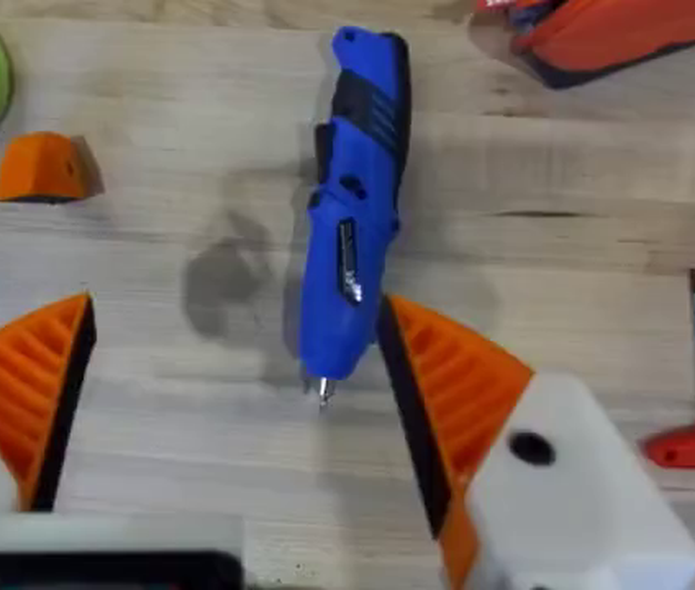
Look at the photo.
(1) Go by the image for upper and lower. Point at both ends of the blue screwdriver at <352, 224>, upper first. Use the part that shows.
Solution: <382, 28> and <323, 405>
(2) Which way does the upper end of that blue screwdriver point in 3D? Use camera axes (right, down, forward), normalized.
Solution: (0.15, -0.99, -0.07)
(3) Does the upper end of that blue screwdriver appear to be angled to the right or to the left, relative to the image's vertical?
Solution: right
